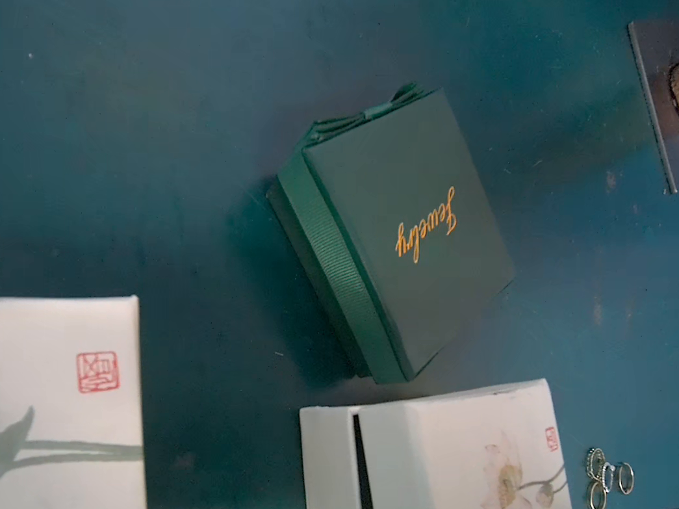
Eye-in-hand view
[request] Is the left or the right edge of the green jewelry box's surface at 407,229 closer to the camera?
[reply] the left edge
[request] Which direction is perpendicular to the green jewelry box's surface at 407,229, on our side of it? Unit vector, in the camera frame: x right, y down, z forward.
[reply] x=0.58, y=-0.22, z=-0.78
